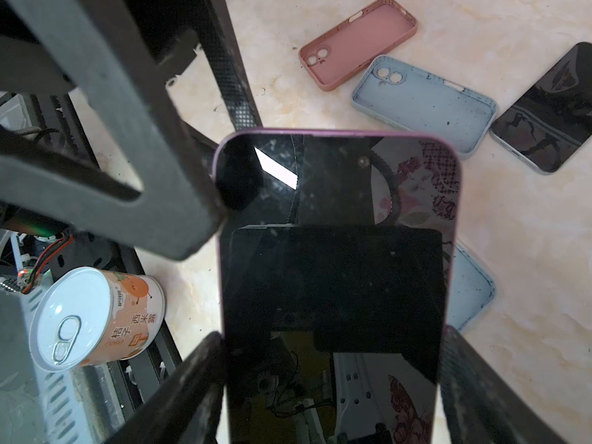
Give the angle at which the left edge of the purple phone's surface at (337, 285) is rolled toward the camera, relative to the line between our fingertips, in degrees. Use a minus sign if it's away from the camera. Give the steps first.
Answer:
Normal (right, down, forward): (-0.14, 0.30, -0.95)
Line between the fingertips: (0.99, 0.00, -0.11)
Result: -1
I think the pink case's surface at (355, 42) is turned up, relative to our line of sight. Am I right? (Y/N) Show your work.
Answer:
Normal (right, down, forward): (-0.30, -0.27, -0.92)
Result: Y
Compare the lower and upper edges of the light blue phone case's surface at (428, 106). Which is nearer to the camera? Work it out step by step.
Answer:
Normal (right, down, forward): (-0.30, -0.26, -0.92)
Result: The lower edge.
